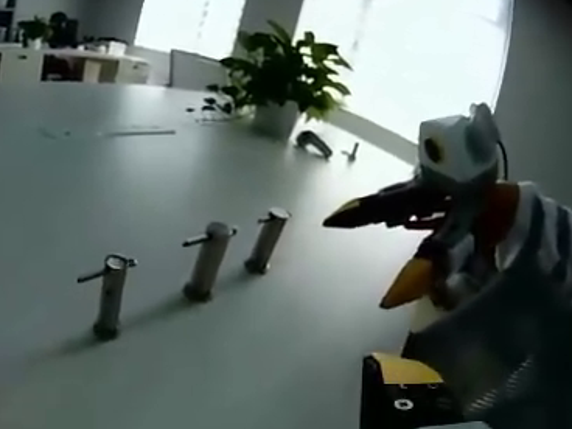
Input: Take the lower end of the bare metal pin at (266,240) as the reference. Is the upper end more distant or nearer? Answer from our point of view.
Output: nearer
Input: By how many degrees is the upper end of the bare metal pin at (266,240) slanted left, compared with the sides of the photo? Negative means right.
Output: -23
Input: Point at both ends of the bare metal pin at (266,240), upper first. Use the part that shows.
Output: (280,208) and (252,272)
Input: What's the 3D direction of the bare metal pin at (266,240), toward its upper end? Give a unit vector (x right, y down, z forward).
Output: [0.37, -0.87, -0.32]
